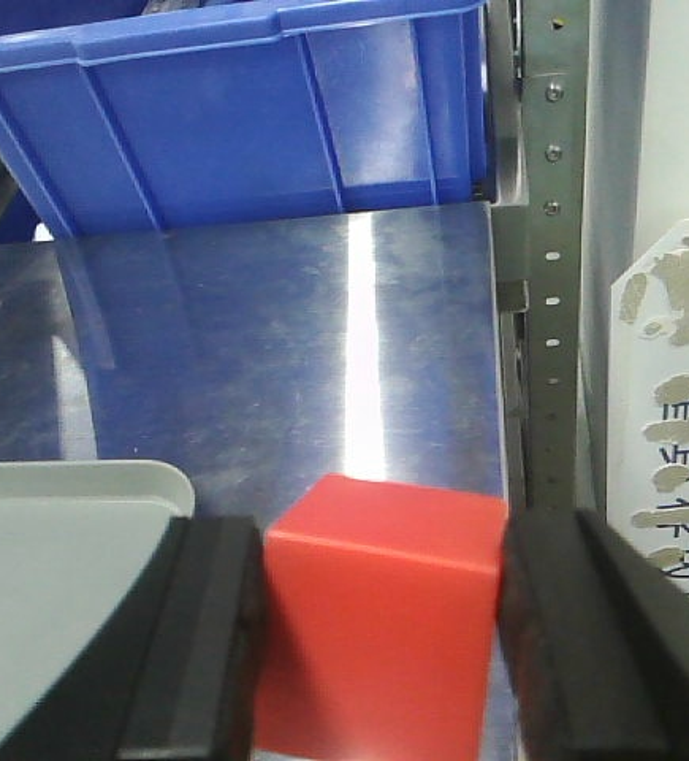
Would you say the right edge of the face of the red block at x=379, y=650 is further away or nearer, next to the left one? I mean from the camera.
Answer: Nearer.
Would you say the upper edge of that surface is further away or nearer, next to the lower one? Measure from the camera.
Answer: Nearer.
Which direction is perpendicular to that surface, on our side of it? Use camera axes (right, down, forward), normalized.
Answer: (-0.20, 0.28, -0.94)
